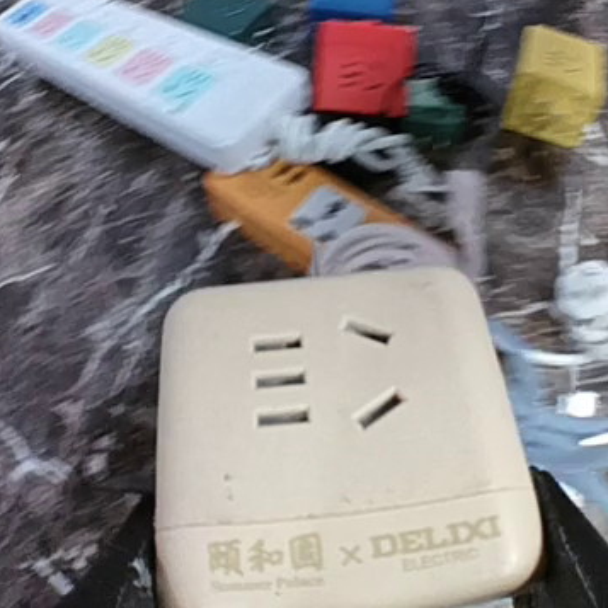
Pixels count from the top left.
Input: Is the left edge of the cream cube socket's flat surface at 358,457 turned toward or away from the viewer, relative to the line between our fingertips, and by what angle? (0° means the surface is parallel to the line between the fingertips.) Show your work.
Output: Normal (right, down, forward): [-0.07, -0.56, -0.83]
Line between the fingertips: [1.00, -0.01, -0.10]
Result: 1 degree toward.
